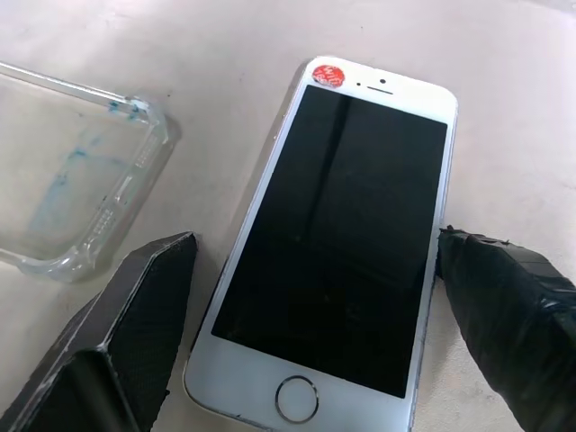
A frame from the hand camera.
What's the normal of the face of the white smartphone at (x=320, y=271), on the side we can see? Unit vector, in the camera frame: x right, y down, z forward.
x=0.08, y=-0.42, z=-0.90
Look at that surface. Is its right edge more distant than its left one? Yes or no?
Yes
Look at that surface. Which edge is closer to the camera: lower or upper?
Lower
